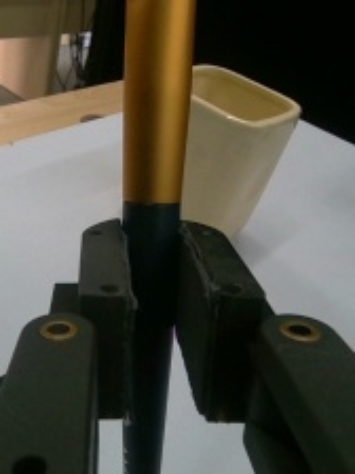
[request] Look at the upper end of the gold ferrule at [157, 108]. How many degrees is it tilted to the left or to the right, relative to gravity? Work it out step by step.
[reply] Ends: upper [164, 0]; lower [152, 203]
Axis, lower to upper (right, down, forward): [0.07, -0.95, -0.31]
Up: [0.29, -0.77, -0.57]
Result: 14 degrees to the left
